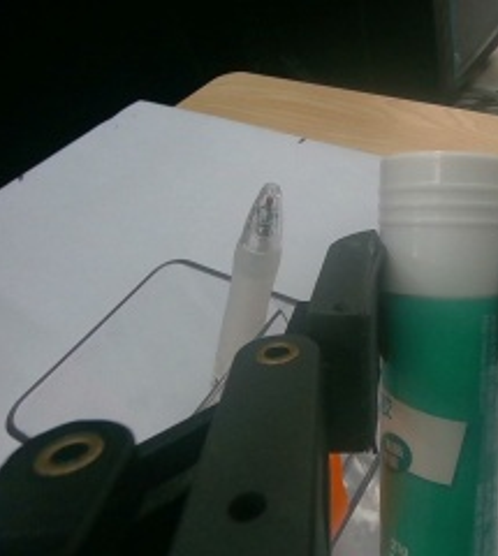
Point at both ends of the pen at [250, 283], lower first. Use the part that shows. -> [223, 384] and [276, 184]
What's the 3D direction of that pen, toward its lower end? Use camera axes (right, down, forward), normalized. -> (-0.21, 0.82, 0.54)
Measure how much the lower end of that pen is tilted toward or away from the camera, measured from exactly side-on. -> 35 degrees away
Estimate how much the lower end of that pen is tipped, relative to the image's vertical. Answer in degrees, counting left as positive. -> 15
